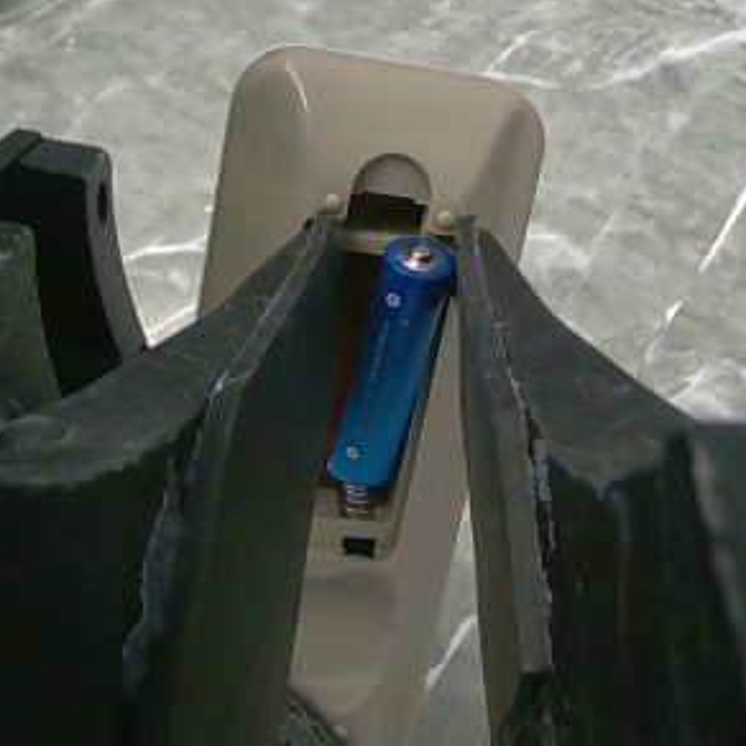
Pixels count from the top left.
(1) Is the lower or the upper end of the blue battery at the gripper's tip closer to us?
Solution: The upper end.
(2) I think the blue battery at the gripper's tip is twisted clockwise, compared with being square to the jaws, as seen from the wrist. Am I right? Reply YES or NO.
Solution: YES
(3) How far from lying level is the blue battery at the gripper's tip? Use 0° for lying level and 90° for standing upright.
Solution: 56 deg.
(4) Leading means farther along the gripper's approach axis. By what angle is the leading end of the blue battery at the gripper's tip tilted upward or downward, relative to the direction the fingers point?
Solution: 64 deg upward.
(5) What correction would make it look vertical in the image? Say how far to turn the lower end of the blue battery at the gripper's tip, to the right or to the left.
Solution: Turn it 16 deg to the right.
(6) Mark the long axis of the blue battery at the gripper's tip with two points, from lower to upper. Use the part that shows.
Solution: <357, 489> and <427, 239>
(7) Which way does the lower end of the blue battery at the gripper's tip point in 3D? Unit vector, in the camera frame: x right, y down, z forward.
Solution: x=-0.21, y=0.76, z=0.61
